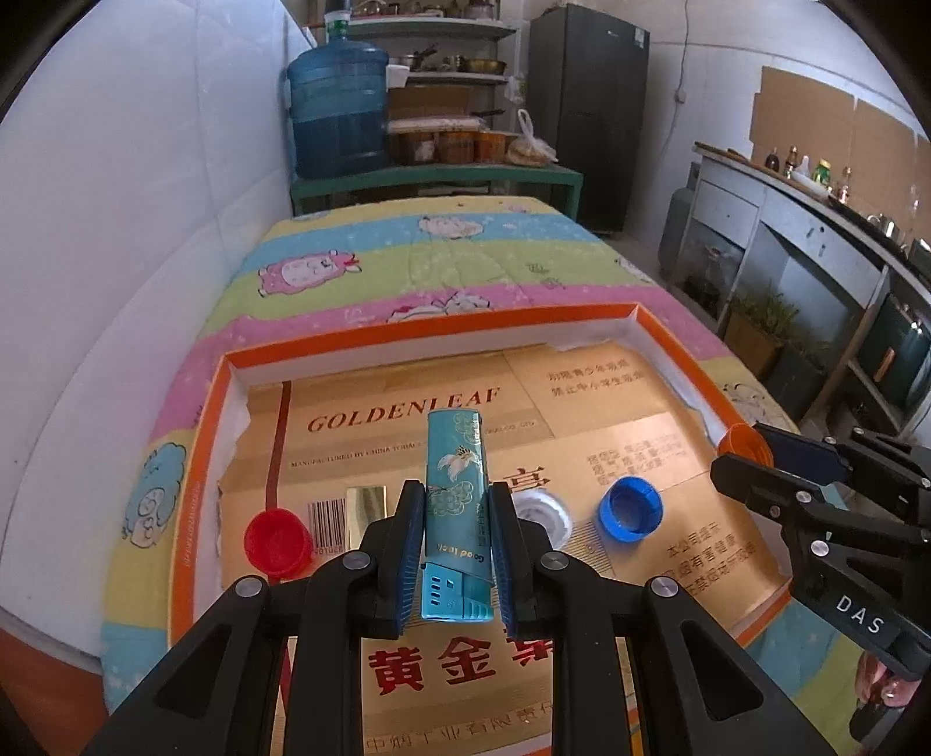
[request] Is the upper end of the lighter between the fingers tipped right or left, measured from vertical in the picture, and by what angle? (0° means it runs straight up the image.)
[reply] 0°.
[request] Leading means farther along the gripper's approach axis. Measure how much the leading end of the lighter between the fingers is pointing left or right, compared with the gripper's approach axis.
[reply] 0°.
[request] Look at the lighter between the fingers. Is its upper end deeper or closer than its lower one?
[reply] Deeper.
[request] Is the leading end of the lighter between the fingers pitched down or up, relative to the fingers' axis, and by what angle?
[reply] 36° up.
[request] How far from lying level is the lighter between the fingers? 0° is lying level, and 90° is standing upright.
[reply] 7°.
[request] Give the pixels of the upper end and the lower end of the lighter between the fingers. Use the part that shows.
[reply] [456, 408] and [457, 622]
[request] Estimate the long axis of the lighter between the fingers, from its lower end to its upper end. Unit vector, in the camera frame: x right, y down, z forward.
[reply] (-0.02, -0.75, 0.67)
